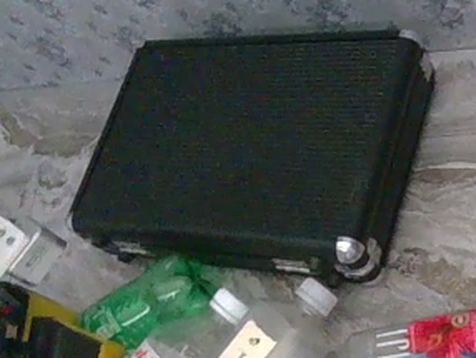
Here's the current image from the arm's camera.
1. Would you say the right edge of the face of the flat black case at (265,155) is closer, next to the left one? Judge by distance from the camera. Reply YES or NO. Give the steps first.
Normal (right, down, forward): [-0.53, -0.49, -0.69]
Result: YES
